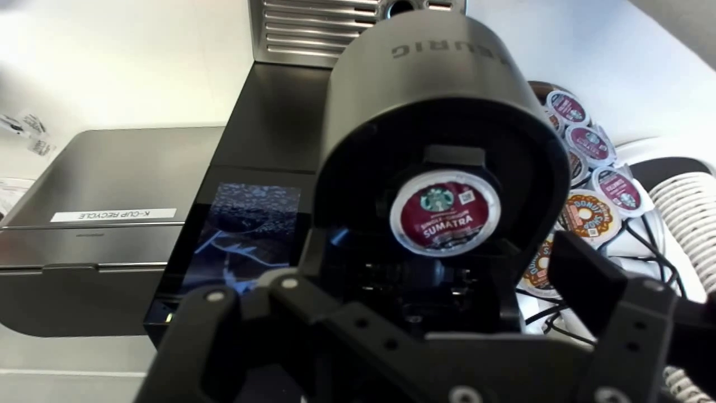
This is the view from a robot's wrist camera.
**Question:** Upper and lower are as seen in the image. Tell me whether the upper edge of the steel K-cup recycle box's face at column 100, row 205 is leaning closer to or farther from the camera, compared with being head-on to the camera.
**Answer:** Farther from the camera

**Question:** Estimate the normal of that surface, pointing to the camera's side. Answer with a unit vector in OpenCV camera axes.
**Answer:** (-0.05, -0.72, -0.69)

